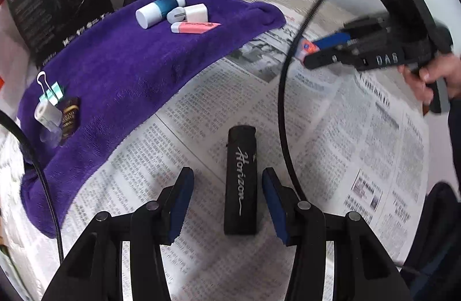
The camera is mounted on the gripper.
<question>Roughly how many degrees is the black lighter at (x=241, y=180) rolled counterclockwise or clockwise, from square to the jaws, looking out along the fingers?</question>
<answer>clockwise by 4°</answer>
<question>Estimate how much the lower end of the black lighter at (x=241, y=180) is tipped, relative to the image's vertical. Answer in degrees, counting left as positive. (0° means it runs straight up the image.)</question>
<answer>2</answer>
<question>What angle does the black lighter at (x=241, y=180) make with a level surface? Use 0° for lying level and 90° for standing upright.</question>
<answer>1°</answer>
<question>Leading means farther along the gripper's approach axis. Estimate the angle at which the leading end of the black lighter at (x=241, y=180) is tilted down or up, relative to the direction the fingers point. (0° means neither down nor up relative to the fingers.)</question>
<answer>up by 46°</answer>
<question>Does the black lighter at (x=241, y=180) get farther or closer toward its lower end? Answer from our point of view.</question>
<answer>closer</answer>
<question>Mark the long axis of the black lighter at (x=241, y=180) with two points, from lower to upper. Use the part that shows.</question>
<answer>(x=238, y=235) and (x=242, y=124)</answer>
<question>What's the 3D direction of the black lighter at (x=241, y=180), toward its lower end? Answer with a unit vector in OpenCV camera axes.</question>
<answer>x=-0.05, y=0.93, z=-0.35</answer>
